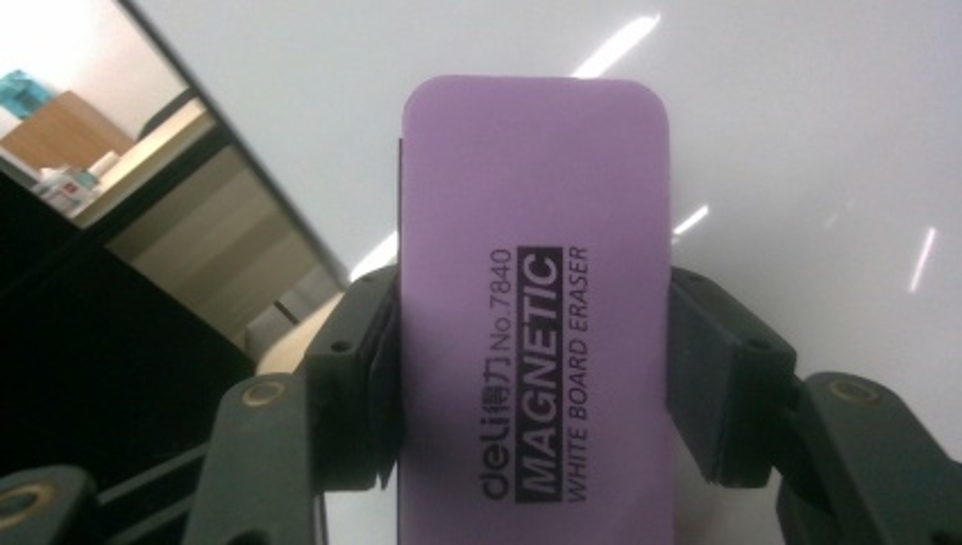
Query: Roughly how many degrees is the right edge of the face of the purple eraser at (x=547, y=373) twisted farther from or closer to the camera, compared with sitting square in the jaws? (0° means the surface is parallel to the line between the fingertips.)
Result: Closer to the camera by 3 degrees.
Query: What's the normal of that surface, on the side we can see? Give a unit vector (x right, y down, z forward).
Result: x=-0.05, y=0.01, z=-1.00
